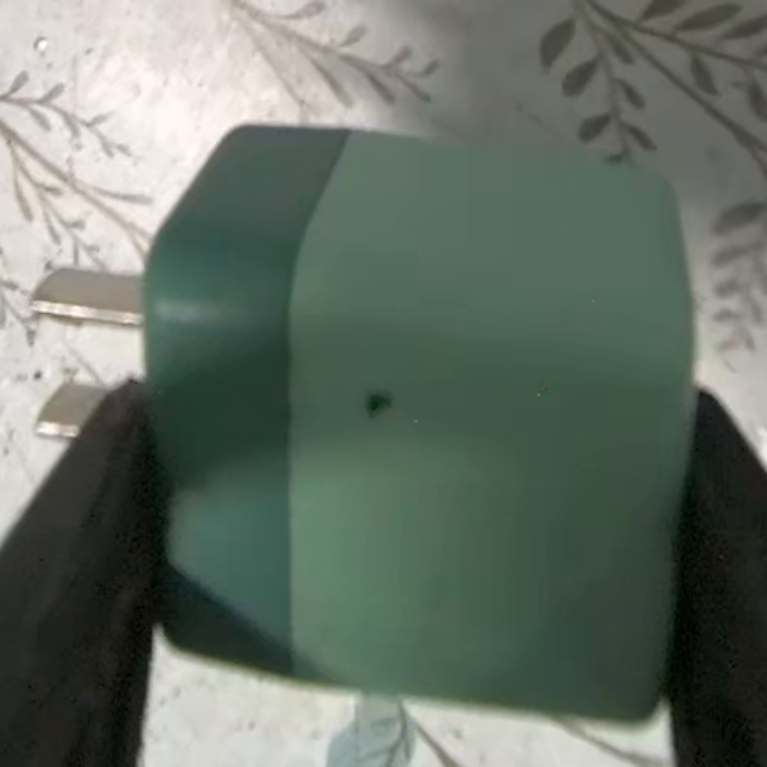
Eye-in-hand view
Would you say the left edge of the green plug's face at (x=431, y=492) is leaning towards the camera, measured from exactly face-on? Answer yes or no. No.
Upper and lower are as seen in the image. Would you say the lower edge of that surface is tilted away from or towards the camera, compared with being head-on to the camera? Away.
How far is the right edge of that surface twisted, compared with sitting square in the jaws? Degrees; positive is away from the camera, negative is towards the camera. -8
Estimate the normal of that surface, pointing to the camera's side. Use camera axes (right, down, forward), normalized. x=-0.15, y=0.62, z=-0.77
